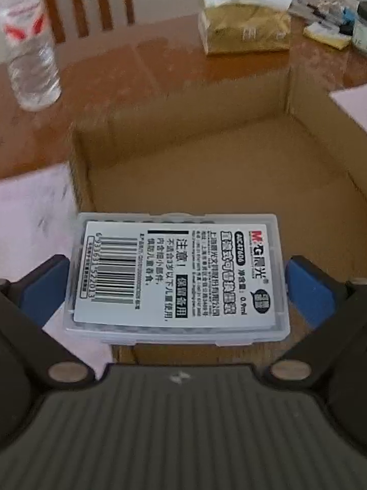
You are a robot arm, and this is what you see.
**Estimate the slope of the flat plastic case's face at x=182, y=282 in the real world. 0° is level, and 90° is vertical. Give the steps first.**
Normal (right, down, forward): (0.00, -0.43, -0.91)
Up: (-0.04, -0.53, -0.85)
Result: 7°.

